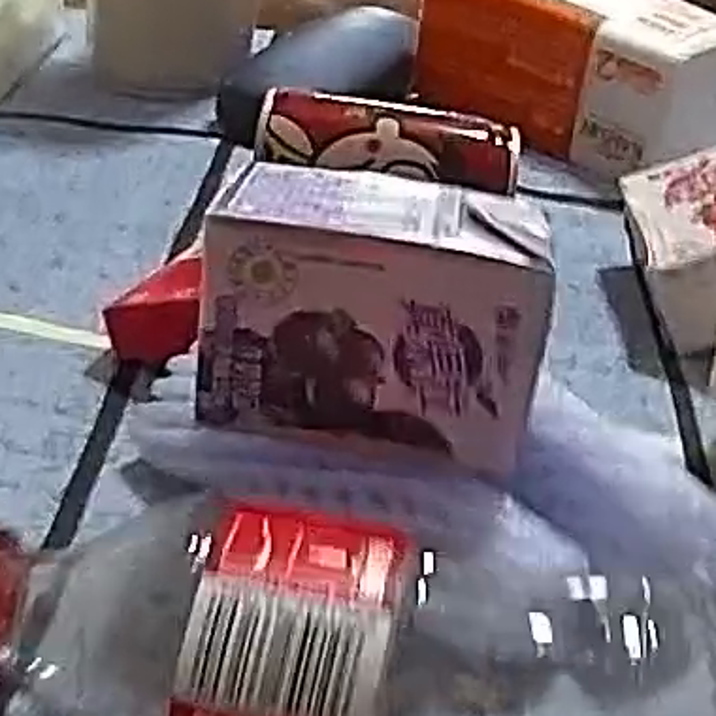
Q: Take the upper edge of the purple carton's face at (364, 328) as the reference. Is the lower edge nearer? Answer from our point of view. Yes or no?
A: no
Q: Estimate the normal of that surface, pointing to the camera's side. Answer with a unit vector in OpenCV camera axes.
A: [-0.09, 0.41, -0.91]
